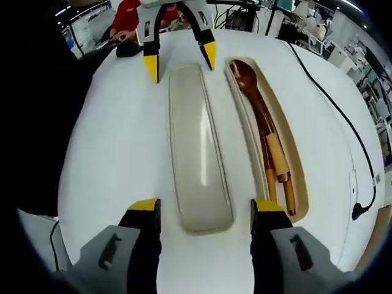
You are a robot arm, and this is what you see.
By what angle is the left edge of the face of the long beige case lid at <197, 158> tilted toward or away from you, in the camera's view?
away from me by 3°

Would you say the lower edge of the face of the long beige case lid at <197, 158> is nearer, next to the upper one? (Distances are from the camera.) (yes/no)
yes

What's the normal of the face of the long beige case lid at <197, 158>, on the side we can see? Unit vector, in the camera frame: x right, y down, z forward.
(-0.07, -0.34, -0.94)

